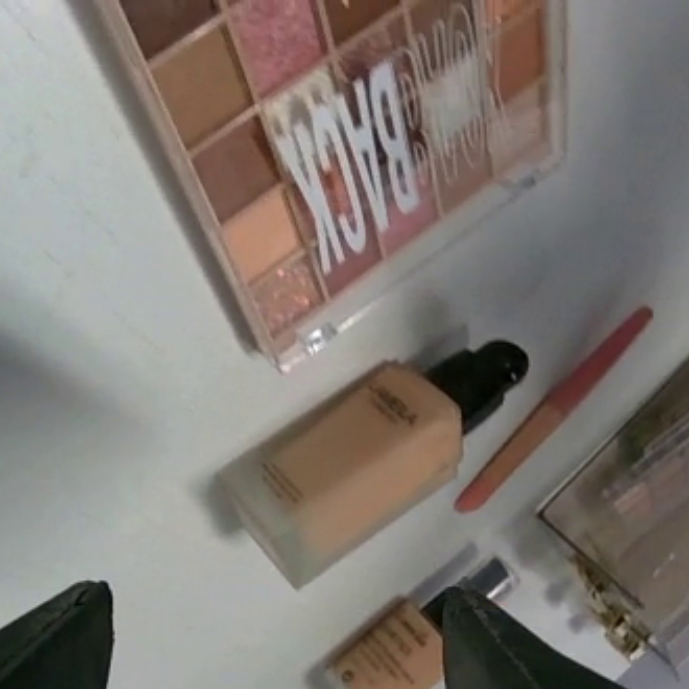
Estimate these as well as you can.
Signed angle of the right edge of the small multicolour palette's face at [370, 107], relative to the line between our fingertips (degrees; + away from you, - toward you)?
35
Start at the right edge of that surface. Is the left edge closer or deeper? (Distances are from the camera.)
Closer
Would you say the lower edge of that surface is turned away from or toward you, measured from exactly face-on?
Away
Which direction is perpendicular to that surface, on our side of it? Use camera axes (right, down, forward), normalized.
[0.59, 0.51, -0.63]
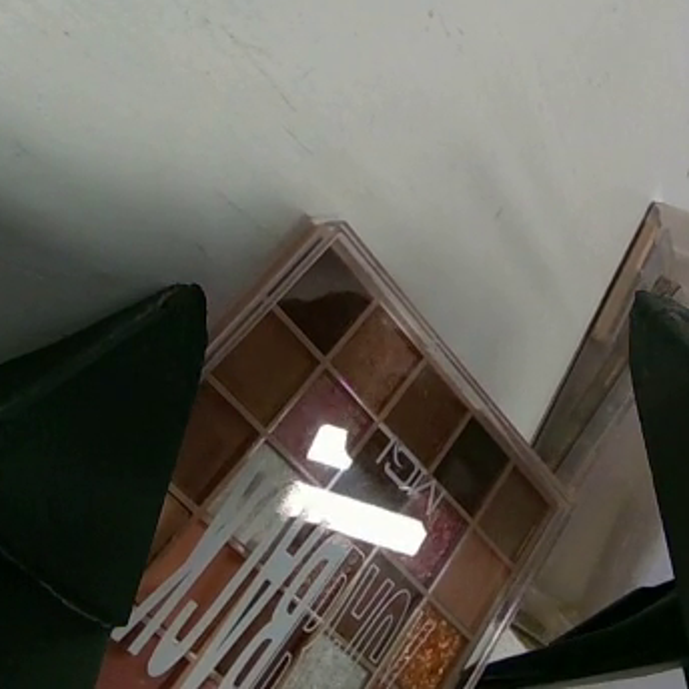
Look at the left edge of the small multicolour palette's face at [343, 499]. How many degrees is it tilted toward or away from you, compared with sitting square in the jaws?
Toward by 41°
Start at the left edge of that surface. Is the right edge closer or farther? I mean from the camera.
Farther
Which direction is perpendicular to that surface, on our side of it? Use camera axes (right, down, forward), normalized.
[0.55, 0.06, -0.83]
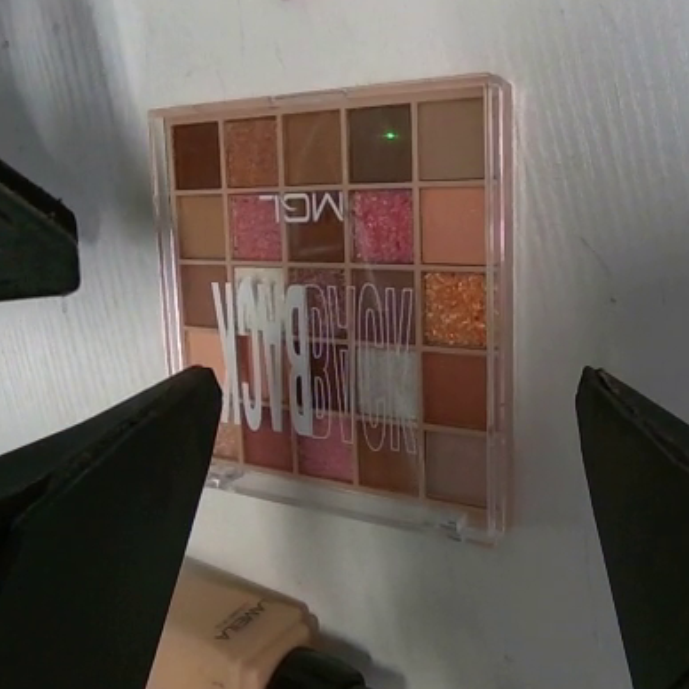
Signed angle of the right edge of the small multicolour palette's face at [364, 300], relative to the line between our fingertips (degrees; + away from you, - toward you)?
-26
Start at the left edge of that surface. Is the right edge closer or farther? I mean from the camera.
Closer
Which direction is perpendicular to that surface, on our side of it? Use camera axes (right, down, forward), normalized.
[-0.54, 0.18, -0.82]
